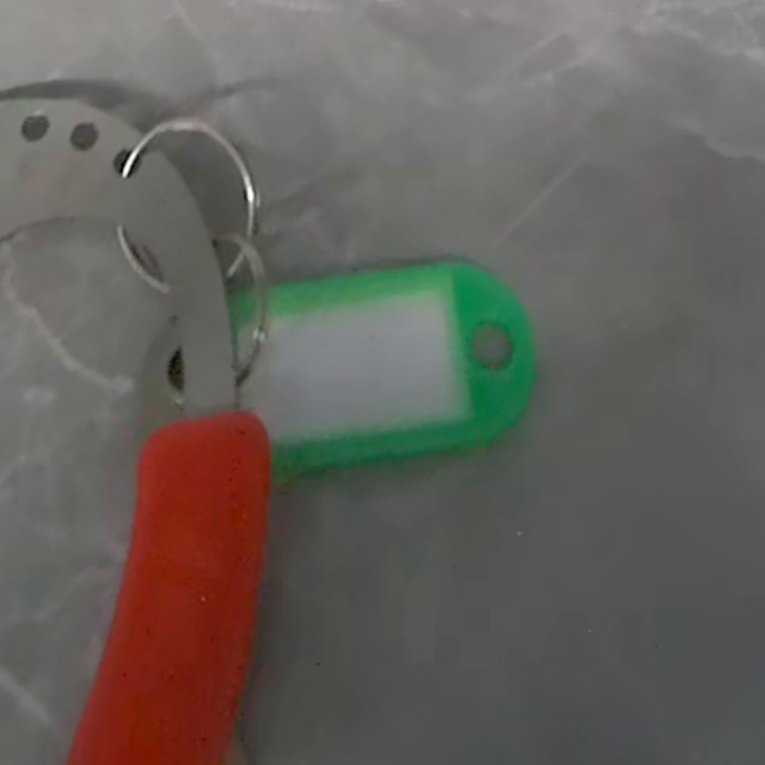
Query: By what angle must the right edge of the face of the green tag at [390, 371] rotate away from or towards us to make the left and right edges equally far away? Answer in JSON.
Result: {"turn": "towards", "degrees": 1}
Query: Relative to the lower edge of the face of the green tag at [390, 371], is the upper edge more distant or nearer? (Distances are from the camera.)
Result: More distant
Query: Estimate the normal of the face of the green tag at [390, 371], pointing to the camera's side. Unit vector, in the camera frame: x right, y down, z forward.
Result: [0.01, -0.19, -0.98]
